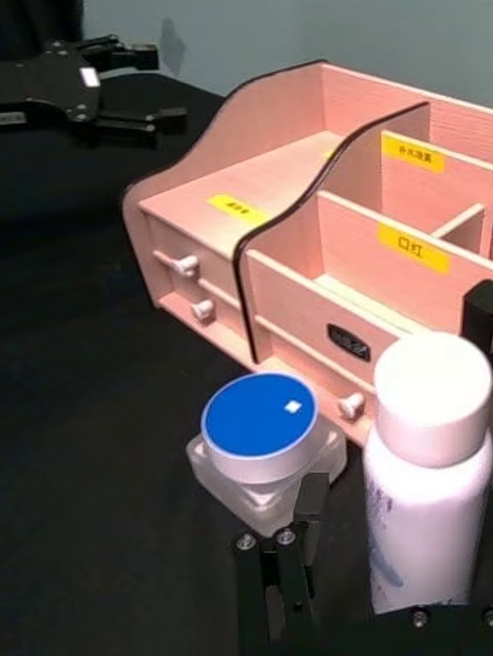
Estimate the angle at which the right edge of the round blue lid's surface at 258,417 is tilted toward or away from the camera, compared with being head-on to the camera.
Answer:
15 deg toward the camera.
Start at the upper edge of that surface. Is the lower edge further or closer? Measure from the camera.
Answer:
Closer.
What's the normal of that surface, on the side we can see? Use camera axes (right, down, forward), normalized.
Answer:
[-0.19, -0.75, -0.63]
